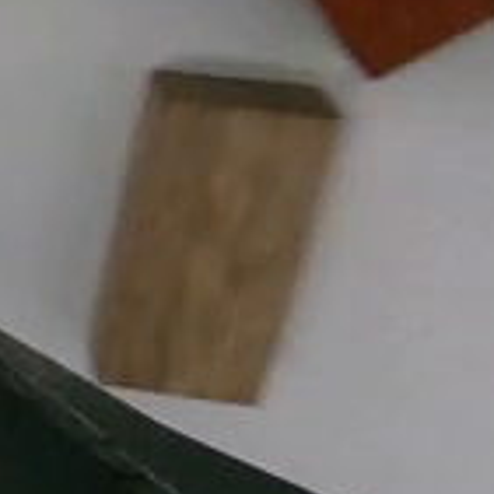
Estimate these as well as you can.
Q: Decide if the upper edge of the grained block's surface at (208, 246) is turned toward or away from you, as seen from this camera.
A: Toward me
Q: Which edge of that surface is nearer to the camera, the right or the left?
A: The left edge
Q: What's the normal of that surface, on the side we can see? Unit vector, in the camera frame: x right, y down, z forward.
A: (0.19, 0.45, -0.87)
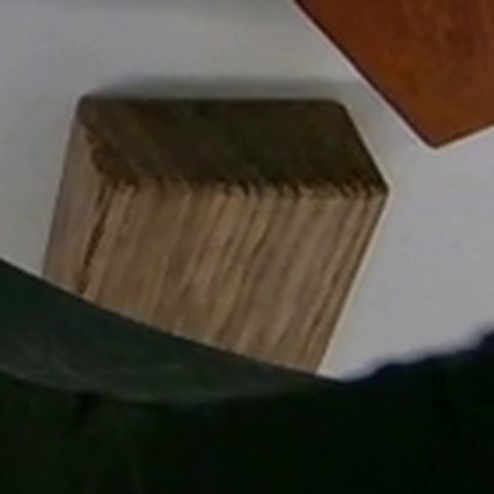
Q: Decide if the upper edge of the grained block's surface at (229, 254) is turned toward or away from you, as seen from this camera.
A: Toward me
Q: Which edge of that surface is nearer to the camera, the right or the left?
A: The left edge
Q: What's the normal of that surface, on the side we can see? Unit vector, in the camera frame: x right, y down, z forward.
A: (0.24, 0.74, -0.63)
